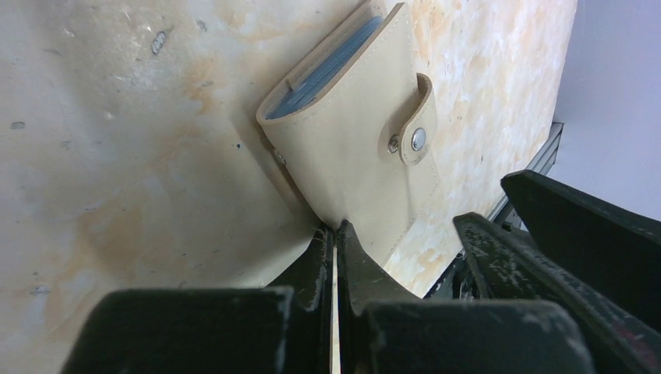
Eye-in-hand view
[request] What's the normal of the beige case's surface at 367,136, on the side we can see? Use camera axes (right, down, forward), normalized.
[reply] (0.75, 0.33, -0.58)
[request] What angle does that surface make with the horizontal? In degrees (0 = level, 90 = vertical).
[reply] 5°
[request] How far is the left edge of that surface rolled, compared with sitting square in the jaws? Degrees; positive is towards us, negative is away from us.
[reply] 49
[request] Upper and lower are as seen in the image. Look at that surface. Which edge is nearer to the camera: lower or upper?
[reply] upper
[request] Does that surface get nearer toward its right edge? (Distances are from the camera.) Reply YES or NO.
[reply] NO
